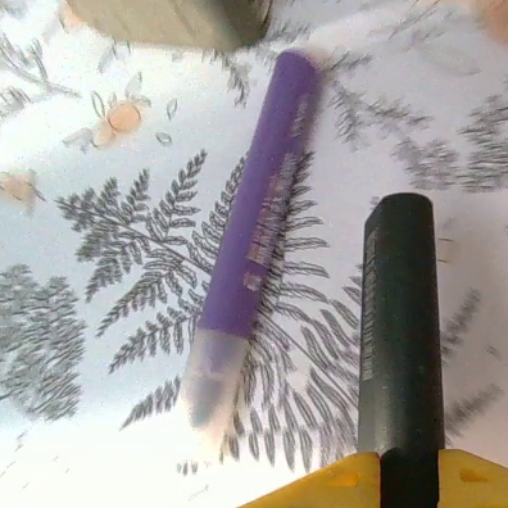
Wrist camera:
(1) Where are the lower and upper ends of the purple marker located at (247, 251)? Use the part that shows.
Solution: (192, 452) and (303, 51)
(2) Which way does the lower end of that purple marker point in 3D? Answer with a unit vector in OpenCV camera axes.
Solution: [-0.26, 0.94, -0.21]
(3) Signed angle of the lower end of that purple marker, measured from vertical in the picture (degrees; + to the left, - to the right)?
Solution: 15
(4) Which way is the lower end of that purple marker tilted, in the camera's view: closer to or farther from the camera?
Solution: closer
